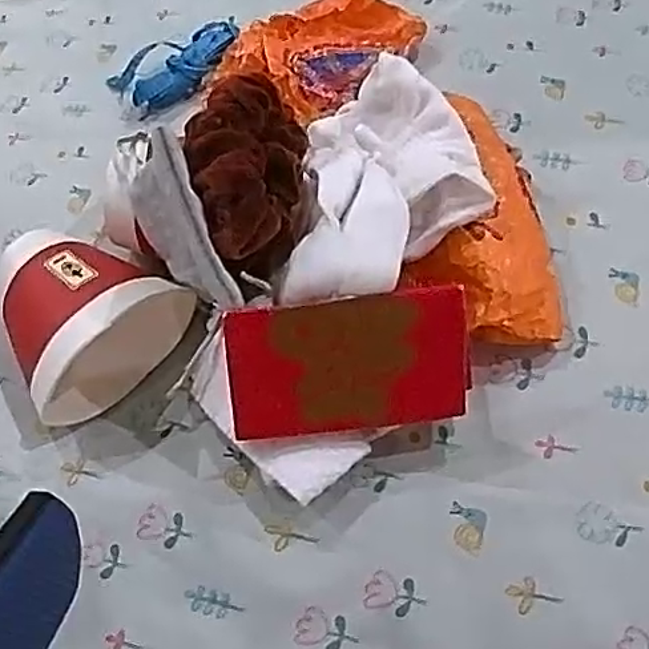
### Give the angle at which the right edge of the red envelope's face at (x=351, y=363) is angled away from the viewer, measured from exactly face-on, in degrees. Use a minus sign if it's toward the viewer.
2

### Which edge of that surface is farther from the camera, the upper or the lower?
The lower edge.

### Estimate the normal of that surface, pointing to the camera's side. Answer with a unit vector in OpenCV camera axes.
x=0.00, y=0.31, z=-0.95

